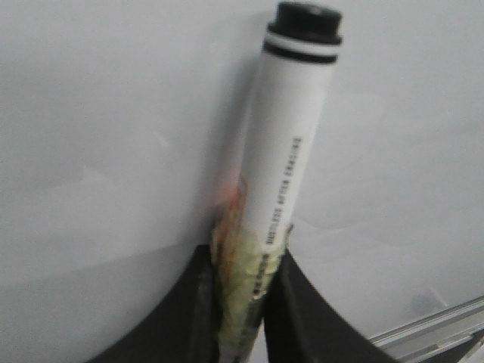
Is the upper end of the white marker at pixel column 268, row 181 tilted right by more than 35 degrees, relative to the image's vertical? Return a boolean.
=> false
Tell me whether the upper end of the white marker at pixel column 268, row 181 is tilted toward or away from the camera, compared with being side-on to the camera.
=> toward
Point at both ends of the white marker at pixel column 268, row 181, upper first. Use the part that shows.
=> column 315, row 5 and column 221, row 362
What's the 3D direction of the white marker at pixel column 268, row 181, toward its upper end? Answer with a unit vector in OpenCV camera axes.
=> x=0.20, y=-0.88, z=-0.44
